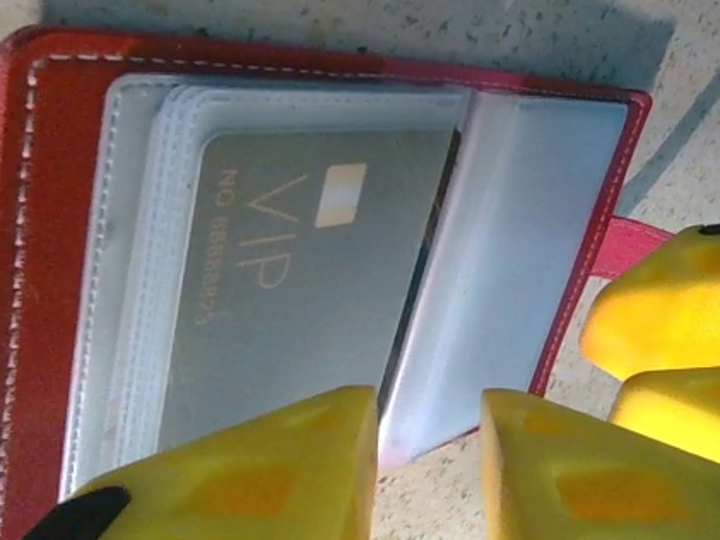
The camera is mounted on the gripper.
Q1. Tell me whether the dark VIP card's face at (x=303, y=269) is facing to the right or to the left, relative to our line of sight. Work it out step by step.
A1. Normal (right, down, forward): (0.66, 0.46, -0.59)
Result: Right.

